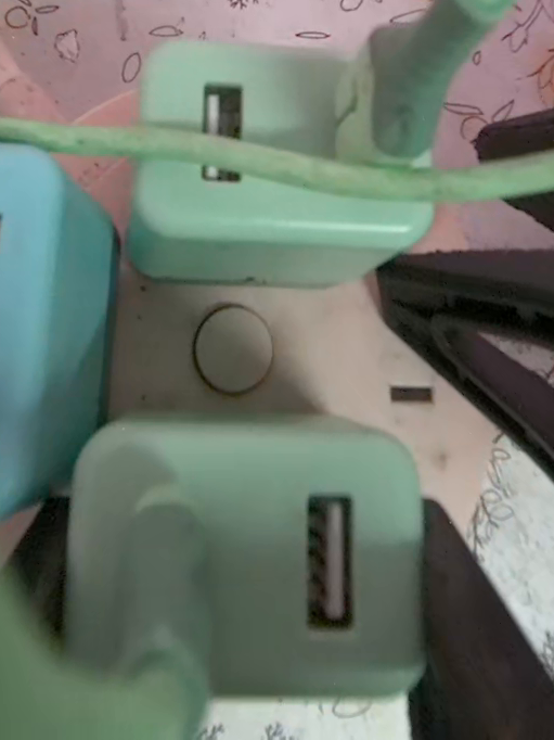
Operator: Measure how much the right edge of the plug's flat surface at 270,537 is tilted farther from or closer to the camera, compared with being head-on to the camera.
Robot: 4 degrees farther
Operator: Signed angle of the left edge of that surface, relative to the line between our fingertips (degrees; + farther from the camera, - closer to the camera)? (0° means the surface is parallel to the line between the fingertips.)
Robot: -2
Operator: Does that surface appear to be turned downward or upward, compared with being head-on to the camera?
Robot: down
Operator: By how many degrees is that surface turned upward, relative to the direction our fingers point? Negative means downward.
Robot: 40
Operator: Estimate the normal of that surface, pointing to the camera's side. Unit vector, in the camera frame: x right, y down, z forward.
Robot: [0.08, 0.08, -0.99]
